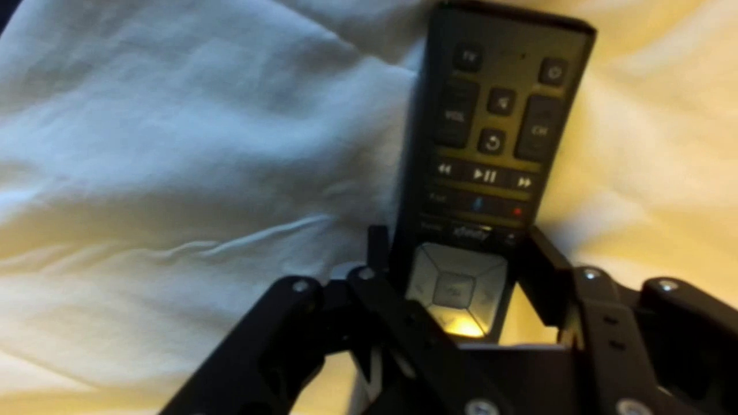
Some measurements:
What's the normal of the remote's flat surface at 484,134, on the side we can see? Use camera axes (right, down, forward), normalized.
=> [-0.04, 0.30, -0.95]
